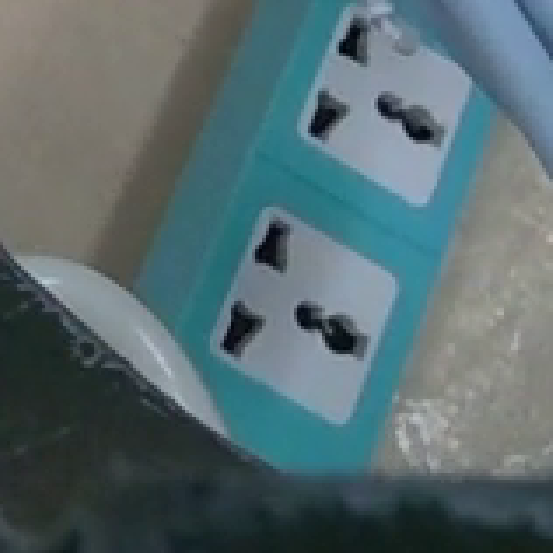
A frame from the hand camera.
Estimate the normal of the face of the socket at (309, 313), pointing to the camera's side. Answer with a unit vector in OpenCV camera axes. [0.31, -0.15, -0.94]
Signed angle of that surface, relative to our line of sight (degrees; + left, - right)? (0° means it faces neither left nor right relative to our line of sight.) -19
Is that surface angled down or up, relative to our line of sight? up
